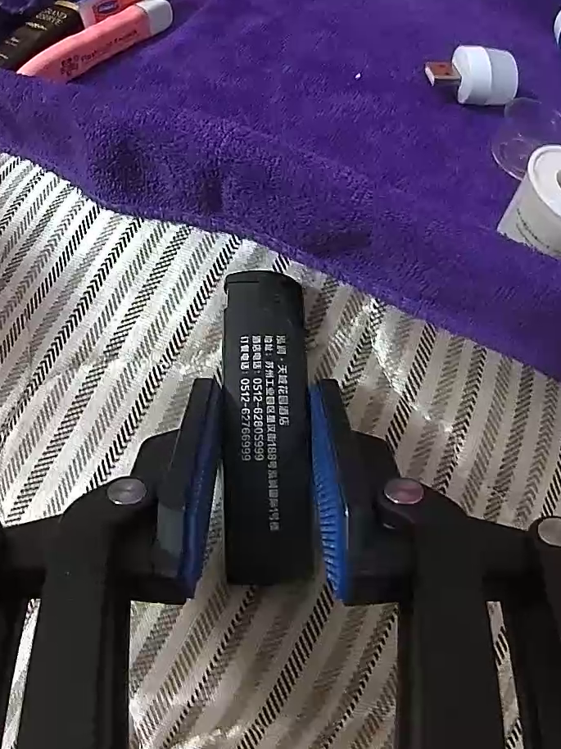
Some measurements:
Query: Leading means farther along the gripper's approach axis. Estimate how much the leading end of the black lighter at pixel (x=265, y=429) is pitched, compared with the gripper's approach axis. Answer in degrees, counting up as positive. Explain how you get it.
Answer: Ends: upper (x=255, y=271); lower (x=275, y=585)
Axis, lower to upper (right, down, forward): [-0.07, -0.96, 0.26]
Fingers: [-0.03, -0.46, 0.89]
Result: 47
